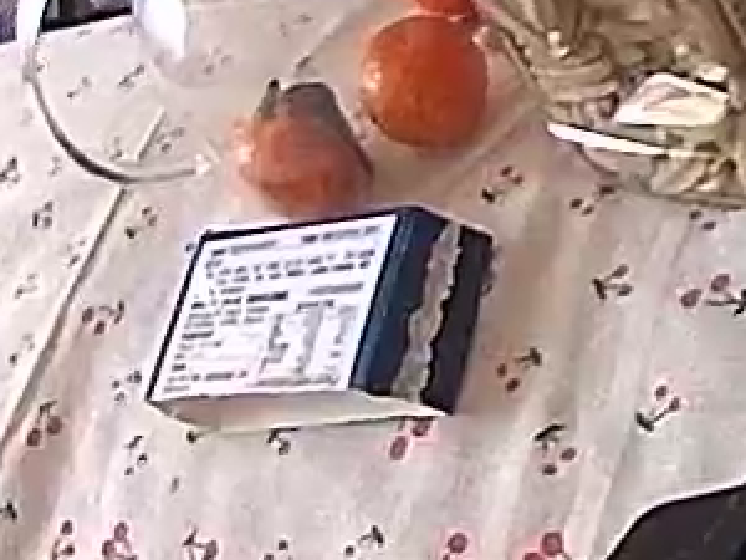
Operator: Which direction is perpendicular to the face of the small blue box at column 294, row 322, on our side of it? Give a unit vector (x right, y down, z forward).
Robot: (-0.57, -0.56, -0.60)
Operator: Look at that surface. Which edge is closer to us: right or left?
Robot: the right edge
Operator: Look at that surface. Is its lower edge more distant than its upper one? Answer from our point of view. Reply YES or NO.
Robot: NO
